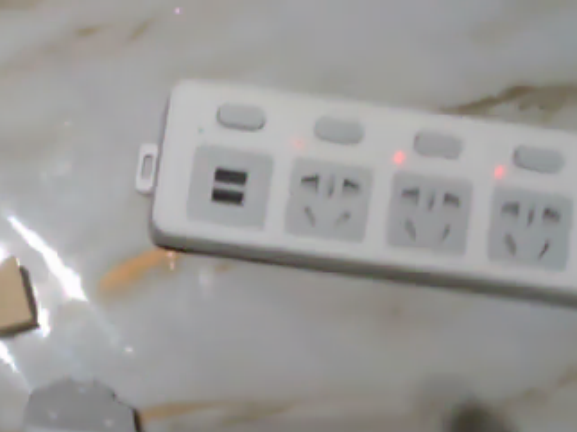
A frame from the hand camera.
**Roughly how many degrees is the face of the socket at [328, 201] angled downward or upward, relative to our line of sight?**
11 deg up

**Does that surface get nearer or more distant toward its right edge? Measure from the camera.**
more distant

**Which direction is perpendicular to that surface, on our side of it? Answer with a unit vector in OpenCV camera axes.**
x=0.22, y=-0.16, z=-0.96

